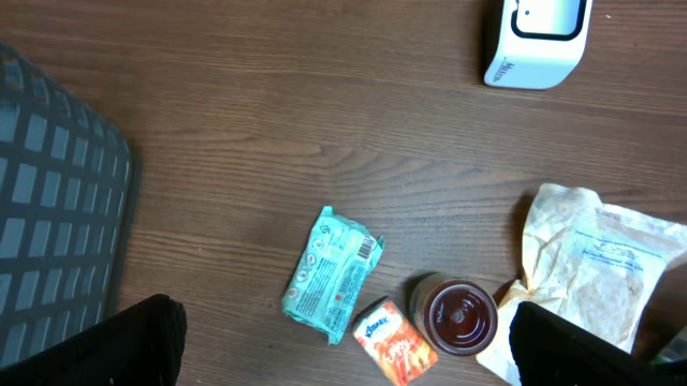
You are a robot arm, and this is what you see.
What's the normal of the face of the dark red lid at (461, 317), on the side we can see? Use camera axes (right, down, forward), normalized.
x=0.01, y=-0.17, z=-0.99
